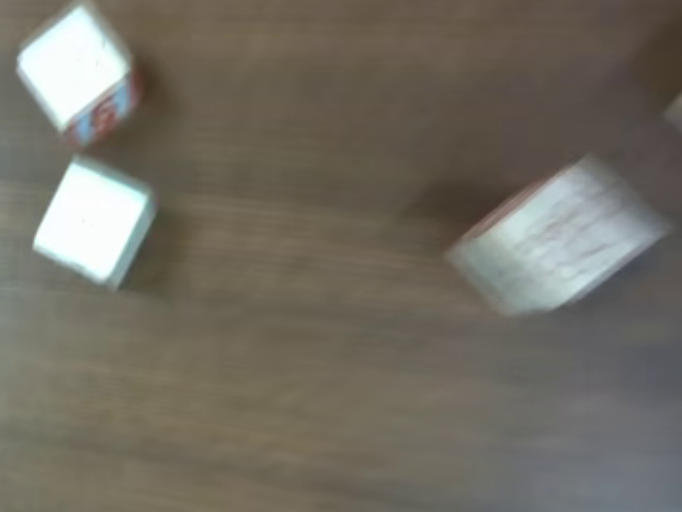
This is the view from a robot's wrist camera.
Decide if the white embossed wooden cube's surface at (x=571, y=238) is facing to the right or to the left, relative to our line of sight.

Right

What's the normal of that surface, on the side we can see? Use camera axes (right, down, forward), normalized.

x=0.18, y=-0.09, z=-0.98

